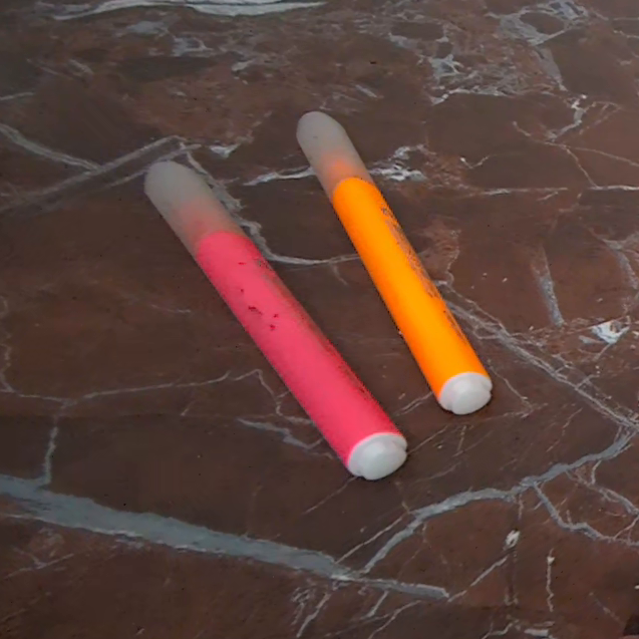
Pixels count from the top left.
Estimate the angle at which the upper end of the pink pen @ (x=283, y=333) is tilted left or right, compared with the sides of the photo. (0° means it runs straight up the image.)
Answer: 38 degrees left
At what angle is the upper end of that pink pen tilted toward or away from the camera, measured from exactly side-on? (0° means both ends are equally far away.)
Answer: 44 degrees away from the camera
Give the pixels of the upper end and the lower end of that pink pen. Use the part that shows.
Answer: (x=153, y=165) and (x=391, y=472)
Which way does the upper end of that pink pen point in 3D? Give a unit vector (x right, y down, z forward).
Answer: (-0.40, -0.62, 0.68)
